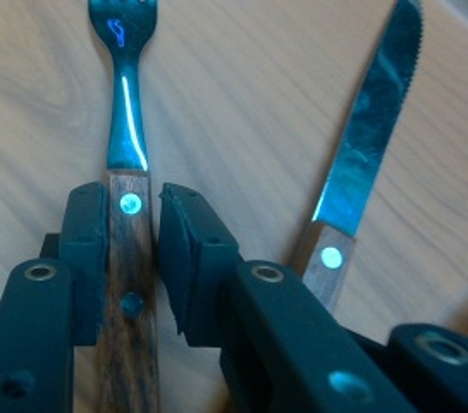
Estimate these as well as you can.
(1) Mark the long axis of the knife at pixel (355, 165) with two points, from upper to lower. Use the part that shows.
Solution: (419, 0) and (304, 299)
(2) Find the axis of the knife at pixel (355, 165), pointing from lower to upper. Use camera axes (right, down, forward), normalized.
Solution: (0.37, -0.81, 0.45)
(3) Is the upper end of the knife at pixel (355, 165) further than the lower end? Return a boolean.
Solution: true
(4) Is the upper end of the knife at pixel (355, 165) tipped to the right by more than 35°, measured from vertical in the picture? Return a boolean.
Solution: false
